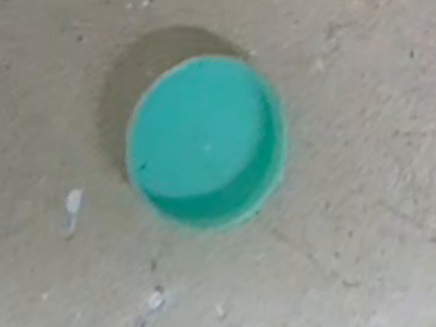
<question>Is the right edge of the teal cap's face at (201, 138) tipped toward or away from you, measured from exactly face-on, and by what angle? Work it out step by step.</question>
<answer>Normal (right, down, forward): (0.11, 0.20, -0.97)
Result: away from me by 6 degrees</answer>
